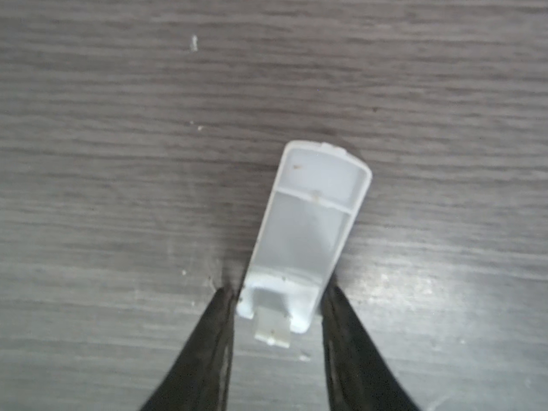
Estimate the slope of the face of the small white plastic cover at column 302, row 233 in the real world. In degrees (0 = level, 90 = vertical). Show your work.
Normal (right, down, forward): x=-0.02, y=0.45, z=-0.89
Up: x=-0.05, y=0.46, z=-0.89
Result: 2 degrees.
